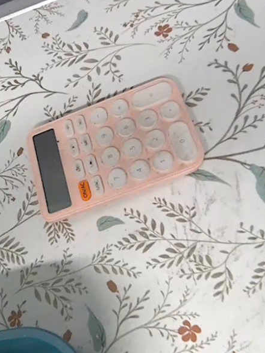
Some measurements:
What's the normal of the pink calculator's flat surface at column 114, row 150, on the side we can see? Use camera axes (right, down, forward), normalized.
x=-0.17, y=-0.39, z=-0.91
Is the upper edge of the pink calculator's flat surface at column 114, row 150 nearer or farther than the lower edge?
Farther.
